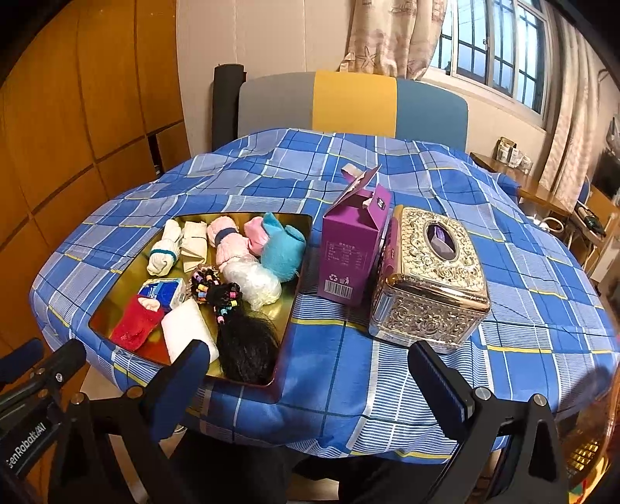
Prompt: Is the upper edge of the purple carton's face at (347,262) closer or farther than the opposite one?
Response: closer

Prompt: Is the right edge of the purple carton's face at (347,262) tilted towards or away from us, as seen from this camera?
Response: towards us

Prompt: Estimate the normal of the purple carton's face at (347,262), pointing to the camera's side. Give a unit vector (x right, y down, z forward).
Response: (-0.37, 0.55, -0.75)

